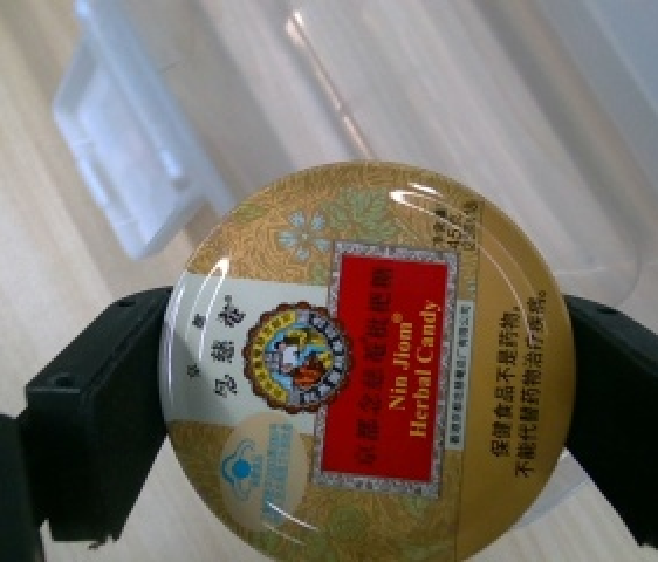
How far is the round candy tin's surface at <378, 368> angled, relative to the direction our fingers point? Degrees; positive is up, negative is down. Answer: 18
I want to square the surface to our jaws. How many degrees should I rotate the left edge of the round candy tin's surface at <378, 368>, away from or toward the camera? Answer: turn it 4° toward the camera
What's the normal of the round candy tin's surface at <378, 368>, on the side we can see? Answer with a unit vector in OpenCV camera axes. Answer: (-0.01, -0.02, -1.00)
